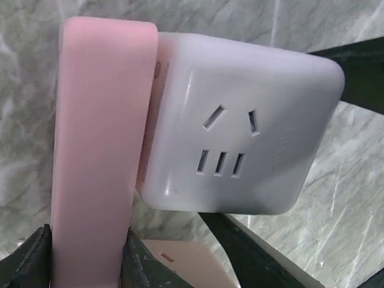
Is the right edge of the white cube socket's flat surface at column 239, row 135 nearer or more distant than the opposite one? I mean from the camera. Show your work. Normal (right, down, forward): x=0.37, y=0.33, z=-0.87
Result: more distant
